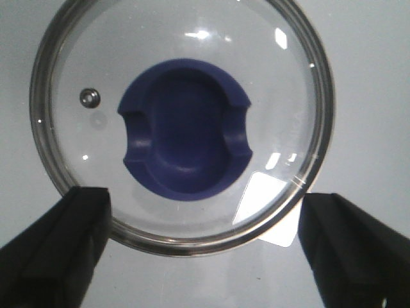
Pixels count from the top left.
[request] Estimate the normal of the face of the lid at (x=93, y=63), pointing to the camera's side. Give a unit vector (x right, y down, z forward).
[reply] x=0.05, y=0.23, z=-0.97
